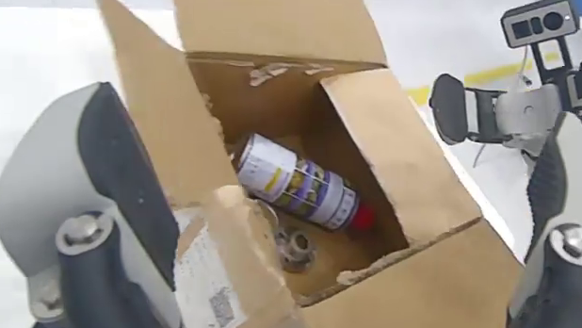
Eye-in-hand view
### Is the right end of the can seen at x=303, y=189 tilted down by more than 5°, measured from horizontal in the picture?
yes

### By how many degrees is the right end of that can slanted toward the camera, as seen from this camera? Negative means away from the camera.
-26

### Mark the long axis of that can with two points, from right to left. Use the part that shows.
x=371, y=225 and x=236, y=152

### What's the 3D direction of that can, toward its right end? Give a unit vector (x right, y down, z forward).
(0.81, 0.46, 0.37)

